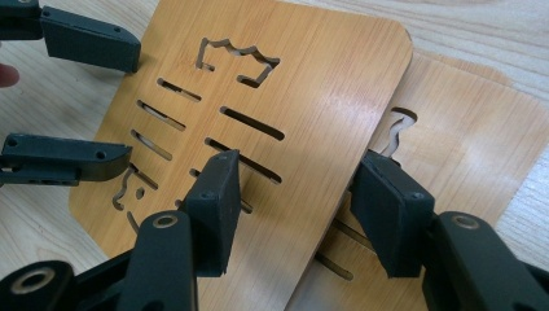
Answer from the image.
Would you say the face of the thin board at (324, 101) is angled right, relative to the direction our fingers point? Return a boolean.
False
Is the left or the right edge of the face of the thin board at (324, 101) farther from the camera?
Left.
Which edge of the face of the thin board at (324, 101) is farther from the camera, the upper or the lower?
Upper.
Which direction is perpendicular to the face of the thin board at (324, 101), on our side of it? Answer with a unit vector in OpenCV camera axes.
(-0.42, -0.16, -0.89)
